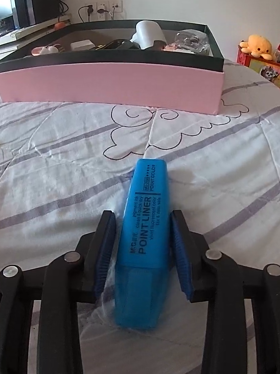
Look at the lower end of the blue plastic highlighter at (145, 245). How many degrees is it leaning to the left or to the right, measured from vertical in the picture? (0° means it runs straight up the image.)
Left by 5°
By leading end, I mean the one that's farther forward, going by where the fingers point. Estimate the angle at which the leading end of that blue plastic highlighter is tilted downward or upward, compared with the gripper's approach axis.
Up by 33°
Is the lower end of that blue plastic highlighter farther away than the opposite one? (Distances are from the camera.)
No
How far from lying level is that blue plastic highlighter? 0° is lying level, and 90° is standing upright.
0°
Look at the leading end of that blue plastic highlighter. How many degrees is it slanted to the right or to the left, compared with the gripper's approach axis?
Right by 6°
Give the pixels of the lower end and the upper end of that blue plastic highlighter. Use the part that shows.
(137, 330) and (152, 158)
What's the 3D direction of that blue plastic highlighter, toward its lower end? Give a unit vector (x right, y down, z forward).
(-0.09, 0.80, -0.60)
